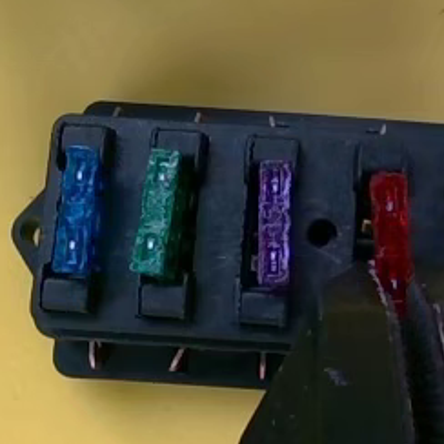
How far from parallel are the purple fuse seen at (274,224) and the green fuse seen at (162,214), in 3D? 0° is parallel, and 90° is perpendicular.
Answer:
5°
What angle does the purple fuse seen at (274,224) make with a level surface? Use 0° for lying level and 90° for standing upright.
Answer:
5°
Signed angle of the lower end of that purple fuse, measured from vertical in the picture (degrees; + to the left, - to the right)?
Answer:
2
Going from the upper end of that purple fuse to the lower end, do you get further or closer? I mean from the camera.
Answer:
Closer
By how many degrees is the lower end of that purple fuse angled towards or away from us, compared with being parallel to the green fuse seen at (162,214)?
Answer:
Towards us by 4°
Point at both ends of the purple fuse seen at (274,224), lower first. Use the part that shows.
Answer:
(272,286) and (276,161)
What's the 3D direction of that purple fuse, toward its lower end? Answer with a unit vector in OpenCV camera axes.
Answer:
[-0.05, 0.97, -0.25]
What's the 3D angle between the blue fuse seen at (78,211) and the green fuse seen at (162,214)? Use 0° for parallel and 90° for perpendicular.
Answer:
3°
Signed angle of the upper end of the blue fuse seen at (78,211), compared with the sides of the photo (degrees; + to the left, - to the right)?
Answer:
-5
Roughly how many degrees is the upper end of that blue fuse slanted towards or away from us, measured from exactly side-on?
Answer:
Away from us by 11°
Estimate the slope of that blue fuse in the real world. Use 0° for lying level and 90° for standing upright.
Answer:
1°
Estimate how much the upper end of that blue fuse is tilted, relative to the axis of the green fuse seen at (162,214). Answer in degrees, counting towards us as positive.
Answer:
-2
